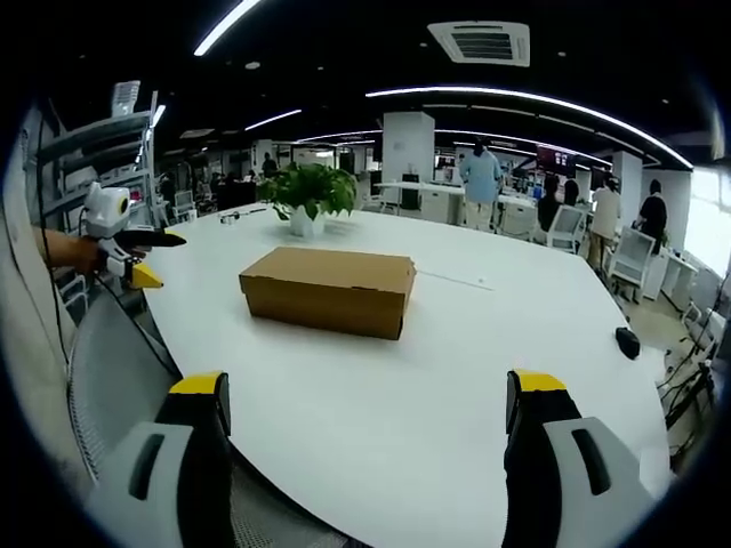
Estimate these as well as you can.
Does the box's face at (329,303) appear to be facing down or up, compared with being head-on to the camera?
Down

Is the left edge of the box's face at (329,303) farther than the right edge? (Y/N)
Y

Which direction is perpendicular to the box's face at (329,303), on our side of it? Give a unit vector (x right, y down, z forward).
x=-0.21, y=0.45, z=-0.87

